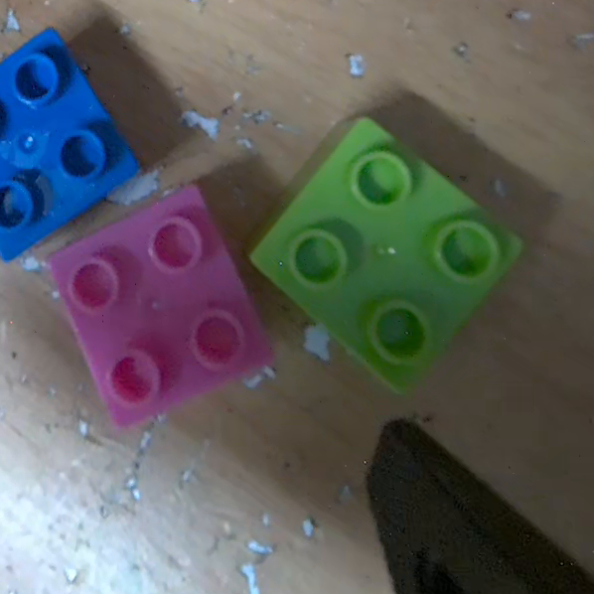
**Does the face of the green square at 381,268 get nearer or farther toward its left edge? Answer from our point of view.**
nearer

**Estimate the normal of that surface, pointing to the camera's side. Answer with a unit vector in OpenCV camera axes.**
(0.13, 0.11, -0.99)

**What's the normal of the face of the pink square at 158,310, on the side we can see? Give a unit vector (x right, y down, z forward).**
(0.18, 0.13, -0.97)

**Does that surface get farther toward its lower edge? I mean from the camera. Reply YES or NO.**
YES

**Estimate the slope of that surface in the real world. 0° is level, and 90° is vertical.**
3°

